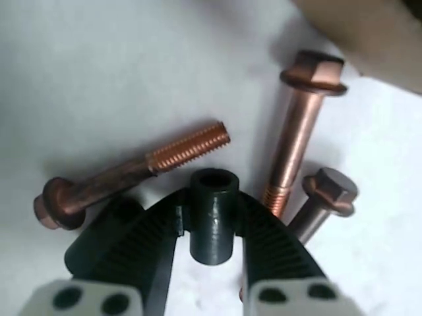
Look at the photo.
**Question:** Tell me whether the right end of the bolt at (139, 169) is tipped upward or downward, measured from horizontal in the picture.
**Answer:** up

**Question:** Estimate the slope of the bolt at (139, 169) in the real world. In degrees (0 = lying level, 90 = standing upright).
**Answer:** 6°

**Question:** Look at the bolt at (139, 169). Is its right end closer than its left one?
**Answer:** yes

